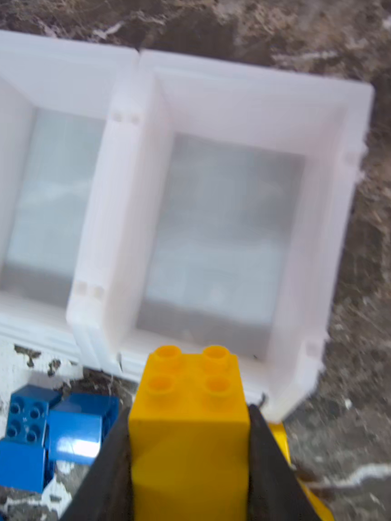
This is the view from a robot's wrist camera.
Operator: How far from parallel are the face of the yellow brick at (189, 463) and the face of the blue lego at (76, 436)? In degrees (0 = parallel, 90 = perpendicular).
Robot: 9 deg
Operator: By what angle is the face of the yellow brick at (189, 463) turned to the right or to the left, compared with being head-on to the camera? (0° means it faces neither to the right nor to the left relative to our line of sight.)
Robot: 2 deg to the right
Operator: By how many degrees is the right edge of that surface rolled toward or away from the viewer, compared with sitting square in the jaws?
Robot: 0 deg
